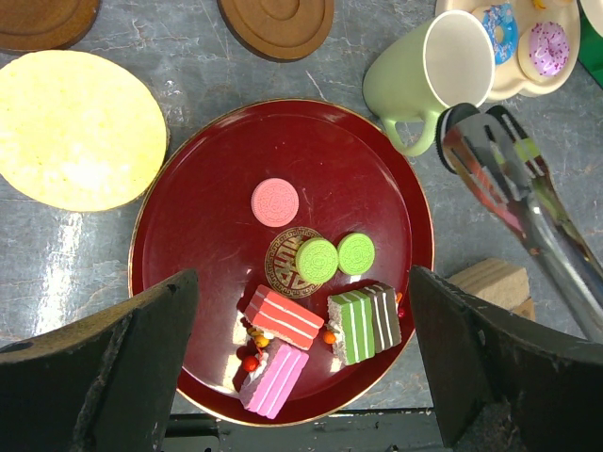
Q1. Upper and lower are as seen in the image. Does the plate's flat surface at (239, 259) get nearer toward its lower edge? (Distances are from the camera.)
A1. Nope.

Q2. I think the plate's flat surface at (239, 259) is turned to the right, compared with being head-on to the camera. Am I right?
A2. Yep.

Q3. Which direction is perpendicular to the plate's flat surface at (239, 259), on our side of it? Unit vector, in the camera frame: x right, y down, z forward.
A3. [0.42, 0.08, -0.91]

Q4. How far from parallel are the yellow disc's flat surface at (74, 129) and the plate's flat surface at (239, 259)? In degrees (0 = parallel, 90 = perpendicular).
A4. 1 degree.

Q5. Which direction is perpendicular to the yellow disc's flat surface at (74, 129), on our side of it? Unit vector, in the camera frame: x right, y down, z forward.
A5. [0.43, 0.09, -0.90]

